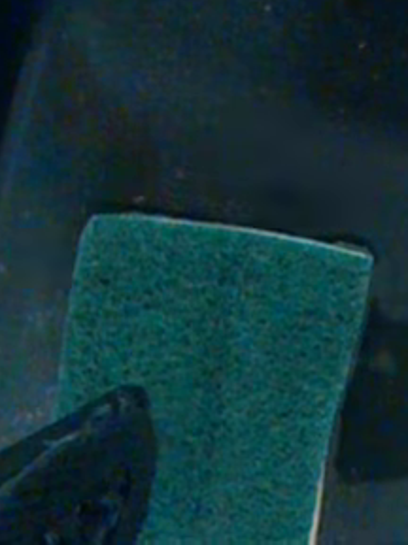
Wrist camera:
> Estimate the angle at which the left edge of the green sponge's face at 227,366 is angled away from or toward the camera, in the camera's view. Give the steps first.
Normal (right, down, forward): [-0.12, 0.04, -0.99]
Result: 5 degrees away from the camera
